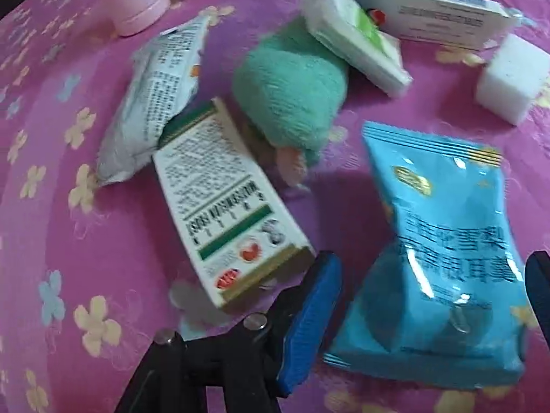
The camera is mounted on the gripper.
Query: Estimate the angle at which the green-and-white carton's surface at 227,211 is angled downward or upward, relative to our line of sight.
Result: Up by 24 deg.
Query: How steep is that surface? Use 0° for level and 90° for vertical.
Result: 0 deg.
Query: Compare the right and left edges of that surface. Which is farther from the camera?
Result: Left.
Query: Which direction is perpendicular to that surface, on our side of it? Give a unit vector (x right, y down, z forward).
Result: [-0.23, -0.40, -0.89]
